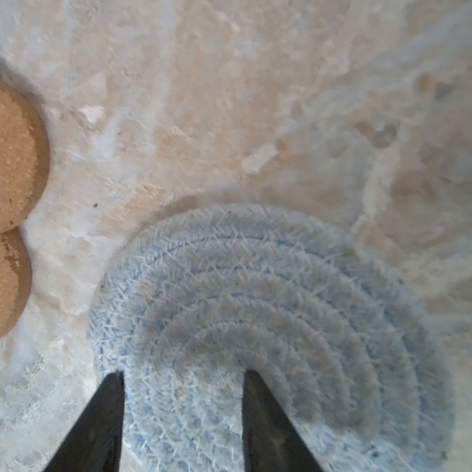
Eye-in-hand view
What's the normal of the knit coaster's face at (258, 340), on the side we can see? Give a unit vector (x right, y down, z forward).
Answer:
x=-0.11, y=0.24, z=-0.97
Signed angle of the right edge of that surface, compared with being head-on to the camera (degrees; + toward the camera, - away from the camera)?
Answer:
4
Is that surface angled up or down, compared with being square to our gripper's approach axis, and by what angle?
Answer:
Up by 18°.
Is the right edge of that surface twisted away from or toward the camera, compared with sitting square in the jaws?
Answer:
Toward the camera.
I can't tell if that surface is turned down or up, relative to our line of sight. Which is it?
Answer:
Down.
